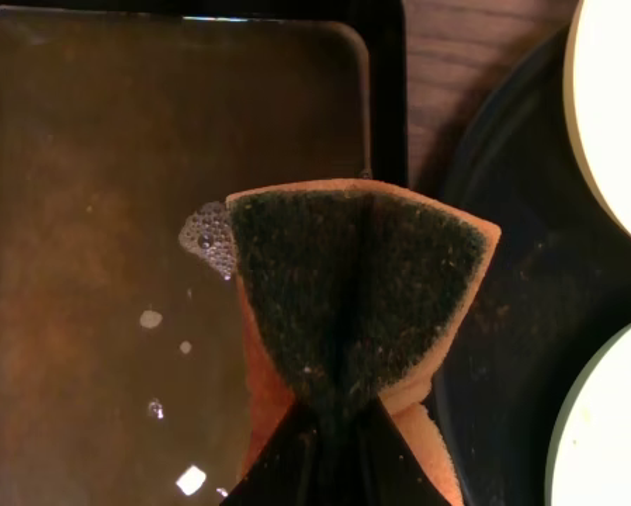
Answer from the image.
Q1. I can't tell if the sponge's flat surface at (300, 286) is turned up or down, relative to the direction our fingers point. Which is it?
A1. up

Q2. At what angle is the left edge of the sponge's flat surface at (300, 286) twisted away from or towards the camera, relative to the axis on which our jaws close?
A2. away by 2 degrees

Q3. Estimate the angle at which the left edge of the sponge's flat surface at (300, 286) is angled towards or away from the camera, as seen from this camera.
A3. away by 6 degrees

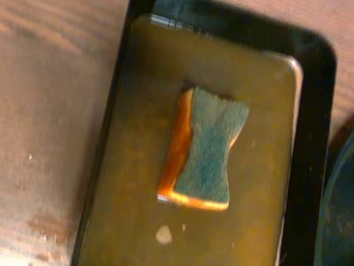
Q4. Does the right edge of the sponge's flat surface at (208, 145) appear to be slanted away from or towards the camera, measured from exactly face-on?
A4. away

